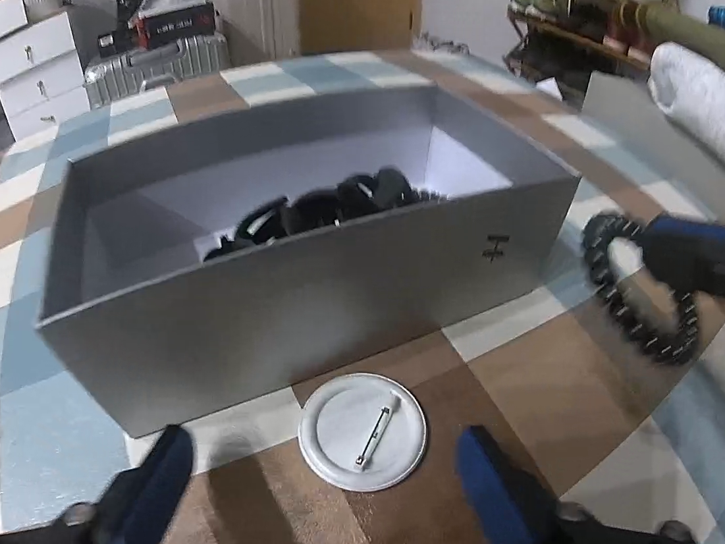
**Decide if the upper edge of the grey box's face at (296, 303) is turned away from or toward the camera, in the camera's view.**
toward the camera

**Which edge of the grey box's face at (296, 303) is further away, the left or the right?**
the right edge

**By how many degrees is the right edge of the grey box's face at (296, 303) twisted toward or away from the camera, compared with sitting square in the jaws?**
23° away from the camera

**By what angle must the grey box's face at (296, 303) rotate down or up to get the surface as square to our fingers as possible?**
turn it 35° up

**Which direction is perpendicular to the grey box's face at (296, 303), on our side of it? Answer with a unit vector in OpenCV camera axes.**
[0.45, 0.63, -0.63]

